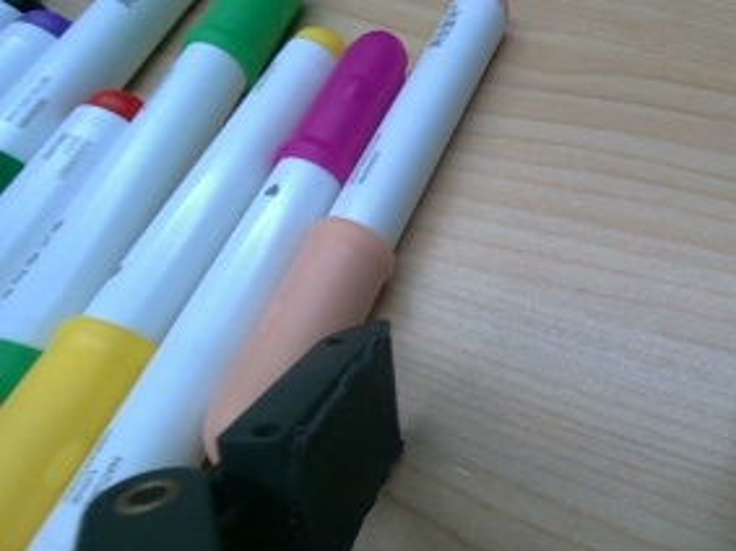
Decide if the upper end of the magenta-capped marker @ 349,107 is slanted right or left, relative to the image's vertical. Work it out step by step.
Ends: upper 392,35; lower 307,177
Result: right
